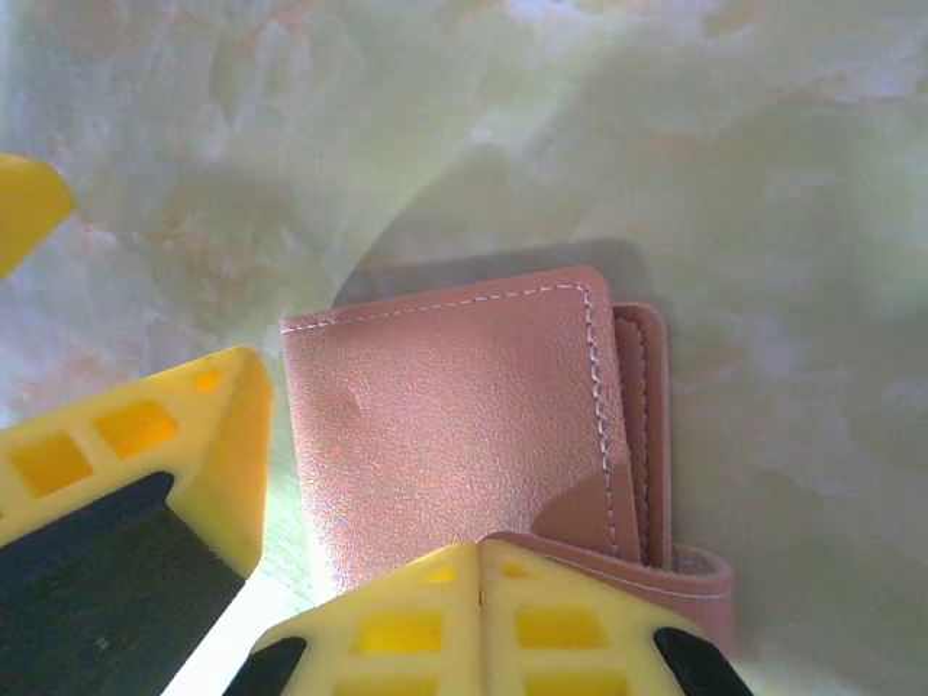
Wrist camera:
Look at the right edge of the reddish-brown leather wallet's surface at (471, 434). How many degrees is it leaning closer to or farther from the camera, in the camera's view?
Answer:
26 degrees closer to the camera
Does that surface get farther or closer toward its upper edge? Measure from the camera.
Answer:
closer
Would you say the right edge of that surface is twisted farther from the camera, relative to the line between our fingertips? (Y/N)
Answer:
N
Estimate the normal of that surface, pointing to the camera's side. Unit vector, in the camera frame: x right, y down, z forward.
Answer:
[-0.45, 0.08, -0.89]
